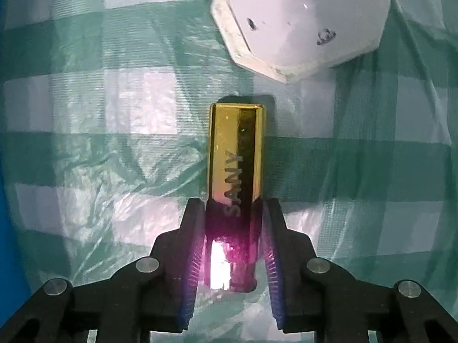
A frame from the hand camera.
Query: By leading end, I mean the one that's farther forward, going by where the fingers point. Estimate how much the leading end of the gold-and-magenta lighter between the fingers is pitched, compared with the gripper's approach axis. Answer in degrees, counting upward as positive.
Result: 75
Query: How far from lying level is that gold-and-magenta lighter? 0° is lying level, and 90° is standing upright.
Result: 8 deg
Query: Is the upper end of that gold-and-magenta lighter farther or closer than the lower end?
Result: closer
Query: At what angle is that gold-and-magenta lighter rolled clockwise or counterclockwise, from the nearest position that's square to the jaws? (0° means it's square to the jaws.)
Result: clockwise by 1 deg
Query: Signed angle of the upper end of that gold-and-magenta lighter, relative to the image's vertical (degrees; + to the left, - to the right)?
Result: -1
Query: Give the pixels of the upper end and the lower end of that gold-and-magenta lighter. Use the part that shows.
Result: (236, 103) and (233, 292)
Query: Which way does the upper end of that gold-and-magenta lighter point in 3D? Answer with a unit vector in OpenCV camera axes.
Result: [0.01, -0.99, -0.14]
